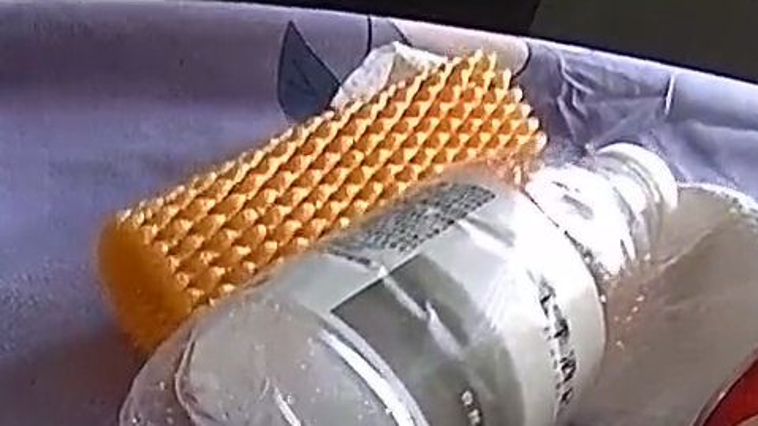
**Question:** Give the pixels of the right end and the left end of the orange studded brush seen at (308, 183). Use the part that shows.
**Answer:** (516, 78) and (105, 296)

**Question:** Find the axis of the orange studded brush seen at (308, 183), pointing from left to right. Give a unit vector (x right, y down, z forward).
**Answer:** [0.65, -0.39, 0.65]

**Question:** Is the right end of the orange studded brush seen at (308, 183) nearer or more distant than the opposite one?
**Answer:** More distant.

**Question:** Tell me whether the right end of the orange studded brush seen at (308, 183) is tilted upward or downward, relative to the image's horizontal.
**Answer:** Upward.

